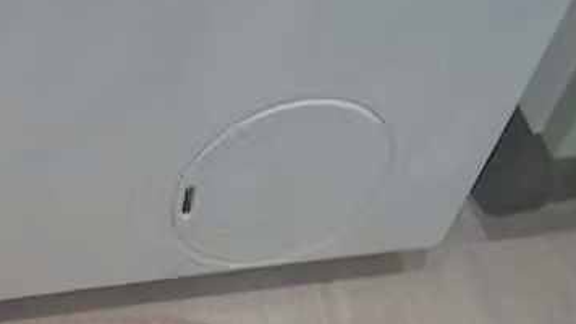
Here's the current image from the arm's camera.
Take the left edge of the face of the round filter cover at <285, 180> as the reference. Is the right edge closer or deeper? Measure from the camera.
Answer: Deeper
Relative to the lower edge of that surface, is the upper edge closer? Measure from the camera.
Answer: Yep
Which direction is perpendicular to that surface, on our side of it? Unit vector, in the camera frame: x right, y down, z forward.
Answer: x=0.24, y=0.71, z=-0.66
